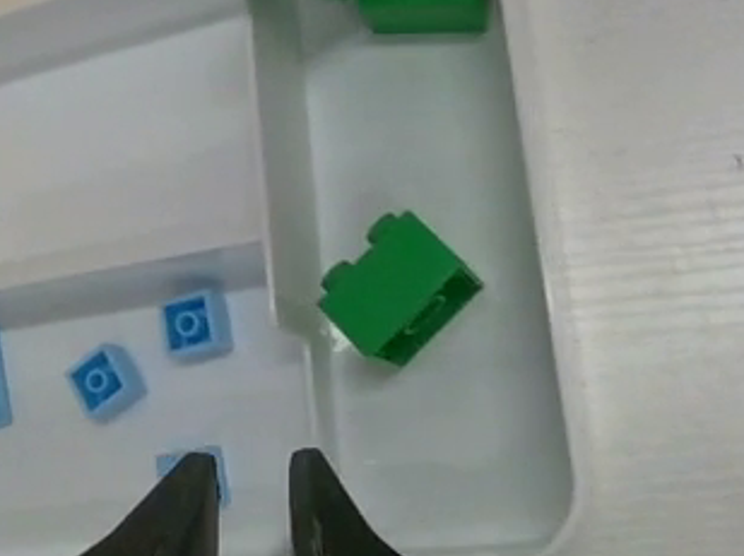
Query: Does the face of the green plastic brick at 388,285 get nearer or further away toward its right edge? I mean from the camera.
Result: Nearer
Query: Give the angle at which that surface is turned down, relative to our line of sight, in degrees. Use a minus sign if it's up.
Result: -10
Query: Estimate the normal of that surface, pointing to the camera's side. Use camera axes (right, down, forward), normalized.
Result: [-0.29, -0.17, -0.94]
